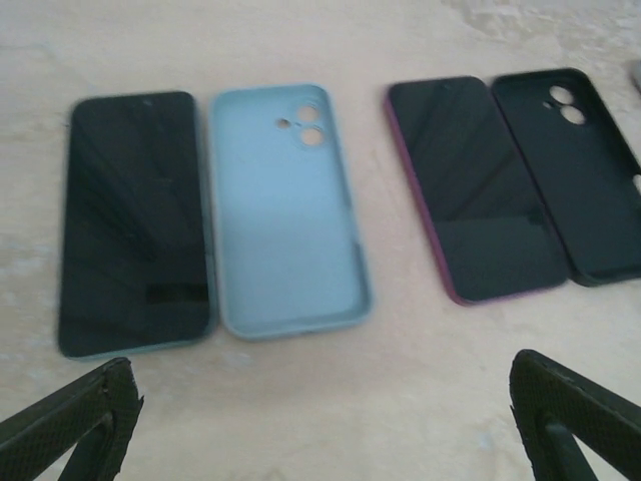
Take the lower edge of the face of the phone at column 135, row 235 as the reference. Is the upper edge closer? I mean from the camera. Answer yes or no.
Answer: no
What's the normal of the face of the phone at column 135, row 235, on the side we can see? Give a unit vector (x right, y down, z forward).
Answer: (0.11, -0.38, -0.92)
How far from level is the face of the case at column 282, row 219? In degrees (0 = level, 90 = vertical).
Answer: 1°
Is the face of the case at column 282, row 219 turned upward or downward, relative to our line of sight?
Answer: up
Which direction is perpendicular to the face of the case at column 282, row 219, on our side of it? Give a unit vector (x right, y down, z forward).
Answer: (0.12, -0.39, -0.91)
